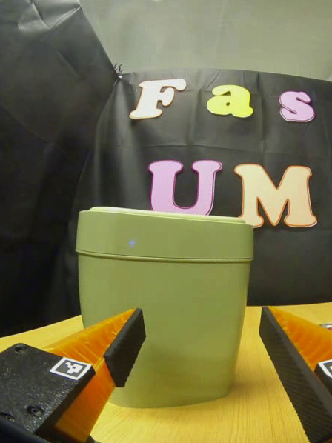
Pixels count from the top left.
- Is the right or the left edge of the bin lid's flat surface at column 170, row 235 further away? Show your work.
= Normal (right, down, forward): [0.21, -0.02, -0.98]
Result: Right
